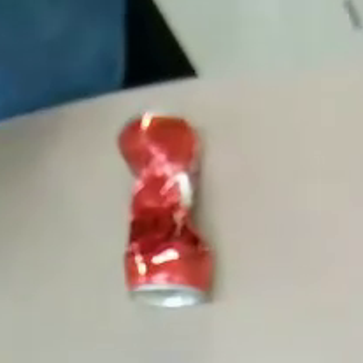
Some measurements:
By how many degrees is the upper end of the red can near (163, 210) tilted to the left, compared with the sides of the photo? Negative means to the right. 2
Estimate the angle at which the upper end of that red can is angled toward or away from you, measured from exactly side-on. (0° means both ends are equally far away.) 24 deg away
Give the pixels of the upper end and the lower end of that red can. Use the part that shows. (158, 113) and (165, 306)
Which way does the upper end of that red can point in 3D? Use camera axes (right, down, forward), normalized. (-0.03, -0.90, 0.43)
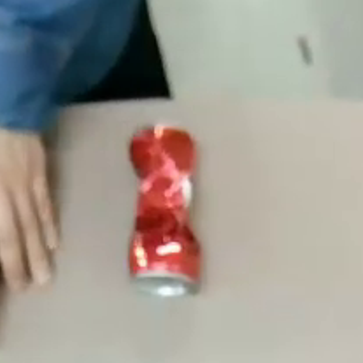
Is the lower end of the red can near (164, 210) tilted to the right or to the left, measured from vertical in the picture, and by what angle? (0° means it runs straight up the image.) 1 deg right
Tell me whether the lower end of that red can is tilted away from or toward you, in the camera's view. Toward
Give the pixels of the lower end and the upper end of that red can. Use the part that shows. (164, 295) and (163, 125)
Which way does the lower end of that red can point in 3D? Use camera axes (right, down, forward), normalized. (0.02, 0.89, -0.45)
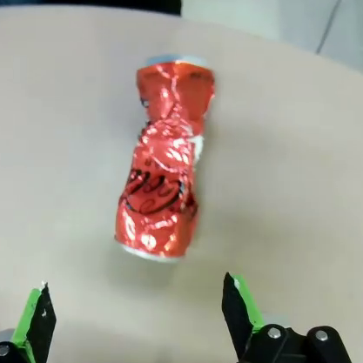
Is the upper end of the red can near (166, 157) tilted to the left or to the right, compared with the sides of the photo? Right
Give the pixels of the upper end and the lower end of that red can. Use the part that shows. (181, 56) and (148, 258)
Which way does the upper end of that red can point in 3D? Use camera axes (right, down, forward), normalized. (0.17, -0.99, 0.01)
